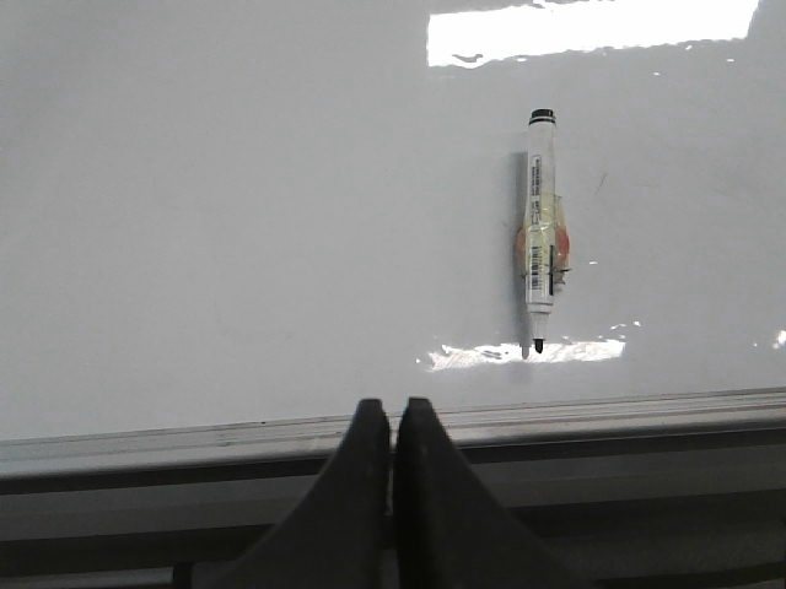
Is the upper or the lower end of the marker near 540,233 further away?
The upper end.

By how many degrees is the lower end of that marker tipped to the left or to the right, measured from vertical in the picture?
0°.

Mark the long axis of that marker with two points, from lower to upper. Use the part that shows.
539,352 and 541,110

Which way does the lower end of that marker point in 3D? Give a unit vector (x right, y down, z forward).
[-0.04, 0.99, -0.11]

